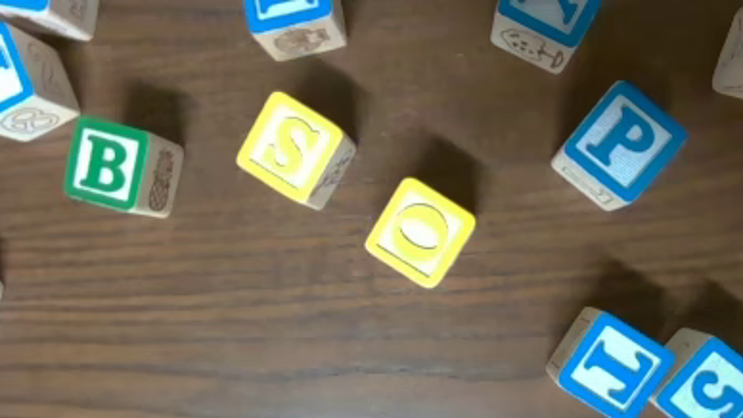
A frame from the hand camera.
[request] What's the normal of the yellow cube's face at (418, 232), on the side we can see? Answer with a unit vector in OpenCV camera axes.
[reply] x=-0.14, y=-0.09, z=-0.99
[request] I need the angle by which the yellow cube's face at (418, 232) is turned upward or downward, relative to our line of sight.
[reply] upward by 3°
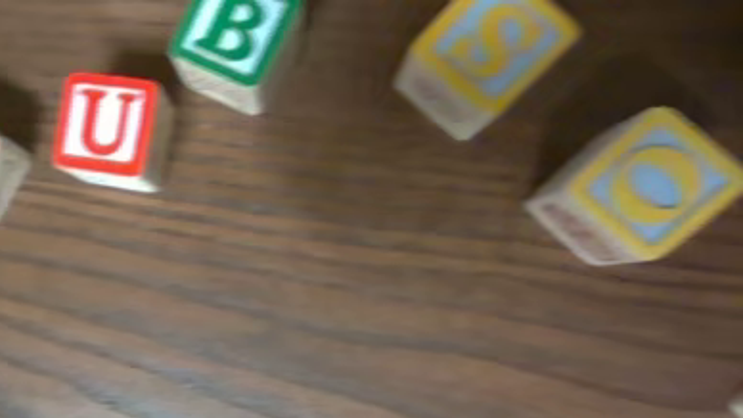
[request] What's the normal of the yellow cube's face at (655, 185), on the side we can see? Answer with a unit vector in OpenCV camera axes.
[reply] x=0.10, y=-0.11, z=-0.99
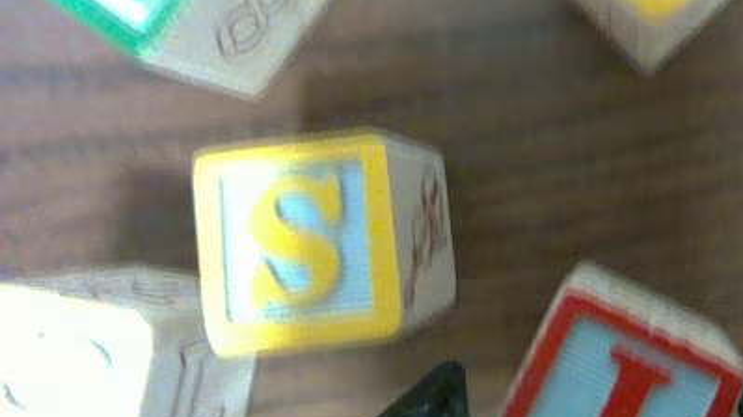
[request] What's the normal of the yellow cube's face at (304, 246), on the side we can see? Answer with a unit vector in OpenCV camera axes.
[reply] x=-0.39, y=-0.02, z=-0.92
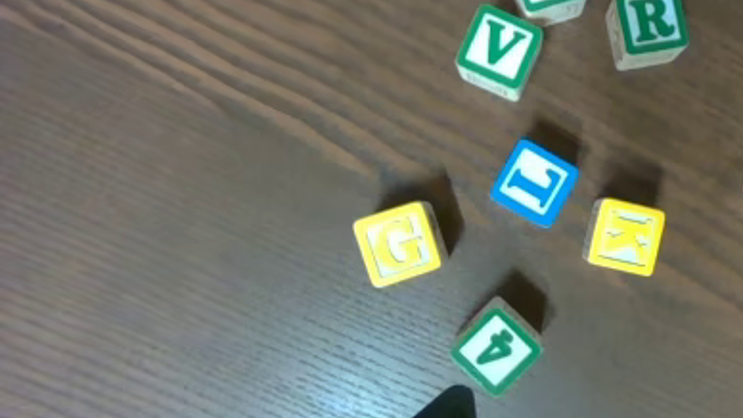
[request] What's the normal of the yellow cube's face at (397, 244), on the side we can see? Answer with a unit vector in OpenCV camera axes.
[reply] x=-0.17, y=-0.01, z=-0.98
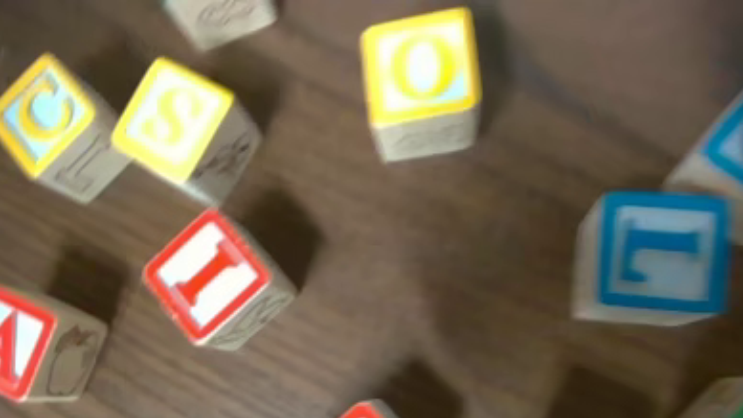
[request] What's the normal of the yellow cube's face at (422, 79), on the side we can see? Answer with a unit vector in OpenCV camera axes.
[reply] x=-0.15, y=-0.28, z=-0.95
